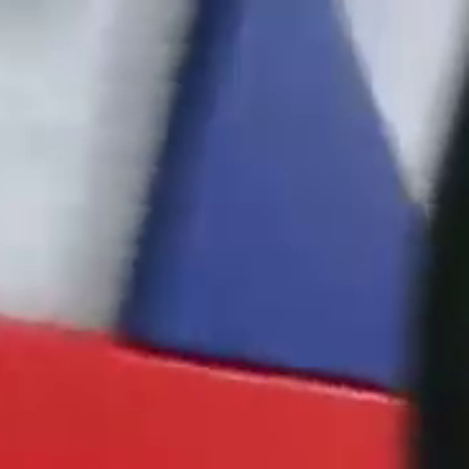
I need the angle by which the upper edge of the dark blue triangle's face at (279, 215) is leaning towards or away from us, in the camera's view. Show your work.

Normal (right, down, forward): [0.40, 0.12, -0.91]
Result: towards by 7 deg

